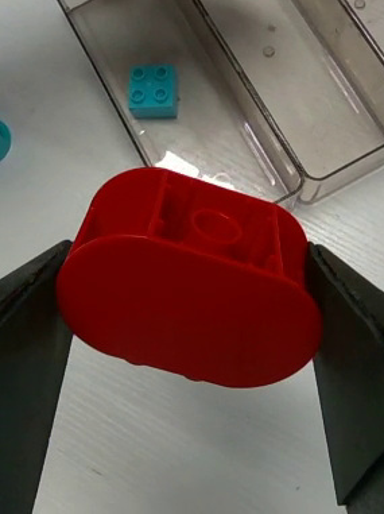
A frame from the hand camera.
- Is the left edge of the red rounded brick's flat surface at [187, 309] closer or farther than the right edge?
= farther
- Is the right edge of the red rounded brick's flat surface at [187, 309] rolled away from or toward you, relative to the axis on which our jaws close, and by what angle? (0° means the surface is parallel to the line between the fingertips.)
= toward by 3 degrees
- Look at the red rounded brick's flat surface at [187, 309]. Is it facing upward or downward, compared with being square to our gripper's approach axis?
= up
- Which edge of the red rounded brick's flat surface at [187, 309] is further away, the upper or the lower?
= lower
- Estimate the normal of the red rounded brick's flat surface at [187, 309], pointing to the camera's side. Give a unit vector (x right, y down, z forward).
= [-0.10, 0.63, -0.77]
